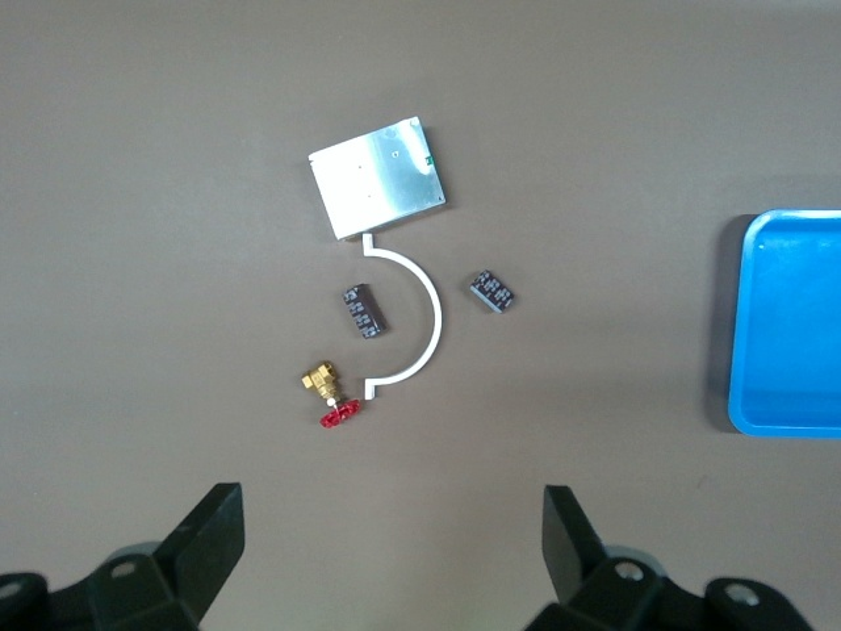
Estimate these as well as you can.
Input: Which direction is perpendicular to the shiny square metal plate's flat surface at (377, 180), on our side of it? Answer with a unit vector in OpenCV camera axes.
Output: [-0.05, 0.13, -0.99]
